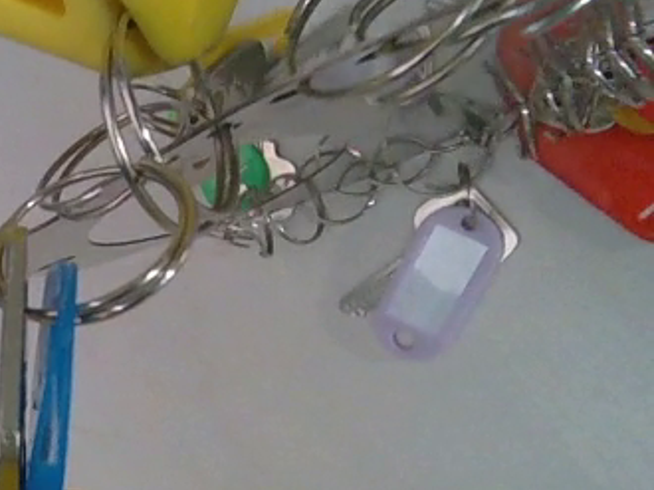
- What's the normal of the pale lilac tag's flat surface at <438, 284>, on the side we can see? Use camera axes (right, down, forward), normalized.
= [-0.35, 0.16, -0.92]
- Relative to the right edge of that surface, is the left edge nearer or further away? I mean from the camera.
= further away
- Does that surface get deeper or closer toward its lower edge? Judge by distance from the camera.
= deeper
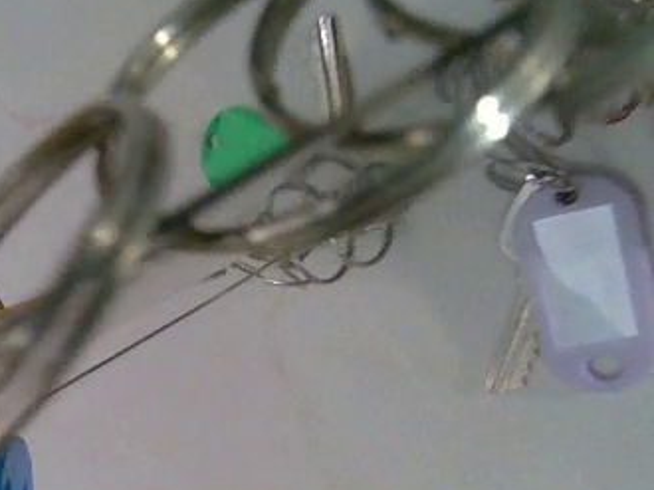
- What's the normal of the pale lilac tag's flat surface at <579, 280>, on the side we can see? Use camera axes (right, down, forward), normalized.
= [-0.46, 0.25, -0.85]
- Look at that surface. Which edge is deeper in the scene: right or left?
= the left edge
